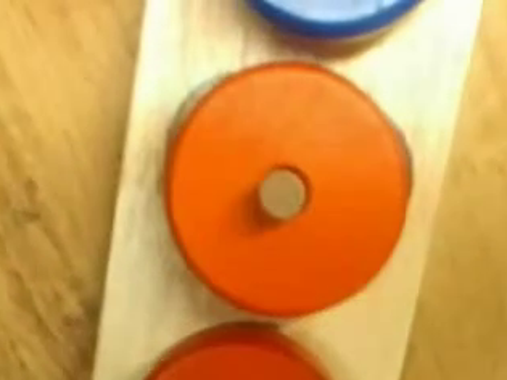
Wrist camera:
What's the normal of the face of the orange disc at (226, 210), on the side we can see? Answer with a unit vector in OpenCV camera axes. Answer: [0.01, -0.01, -1.00]
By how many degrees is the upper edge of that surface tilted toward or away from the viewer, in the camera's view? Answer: 0 deg
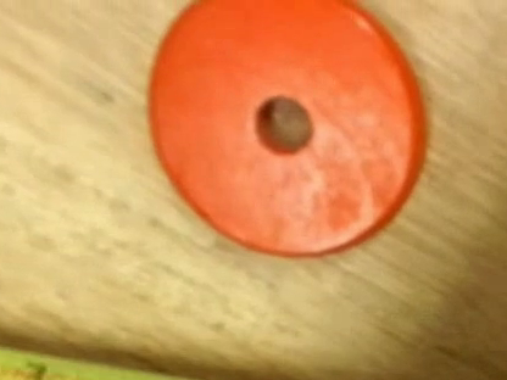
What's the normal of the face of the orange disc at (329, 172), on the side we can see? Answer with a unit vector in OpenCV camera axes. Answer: [-0.16, 0.16, -0.97]
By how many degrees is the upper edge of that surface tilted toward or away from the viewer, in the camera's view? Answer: 8 deg toward
